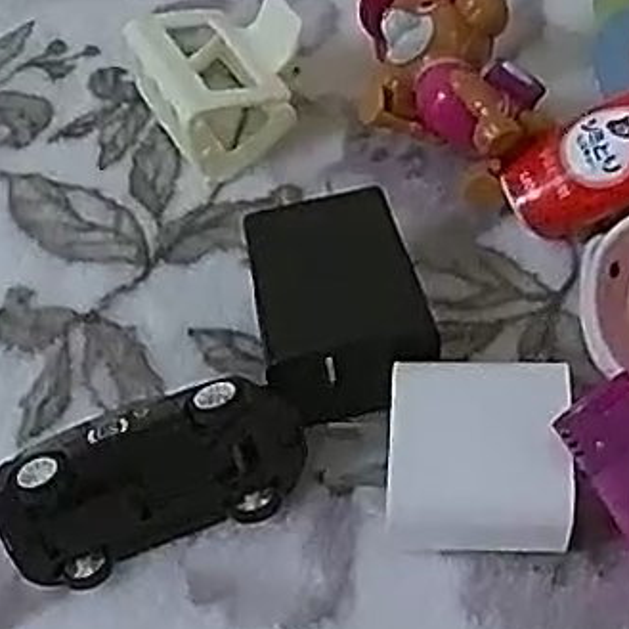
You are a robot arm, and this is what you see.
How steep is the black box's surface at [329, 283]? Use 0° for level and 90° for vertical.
4 degrees.
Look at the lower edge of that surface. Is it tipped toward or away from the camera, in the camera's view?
Toward.
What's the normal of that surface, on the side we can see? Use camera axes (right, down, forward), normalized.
[-0.13, -0.61, -0.78]
